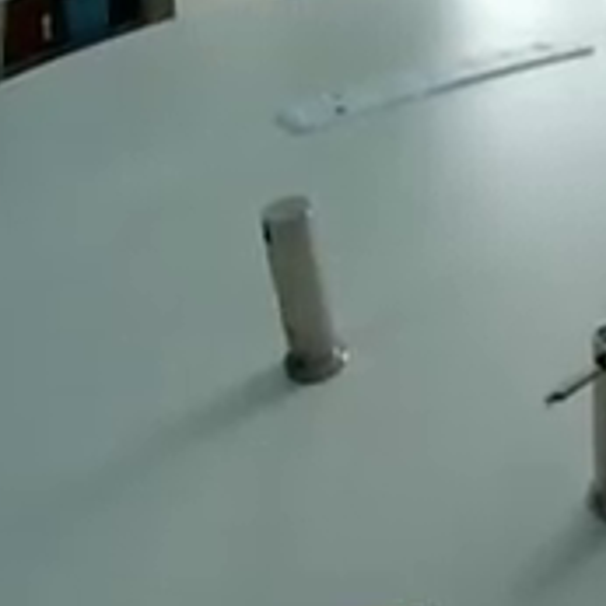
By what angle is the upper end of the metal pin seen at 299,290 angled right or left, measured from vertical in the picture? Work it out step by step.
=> Ends: upper 281,198; lower 322,380
Result: 13° left
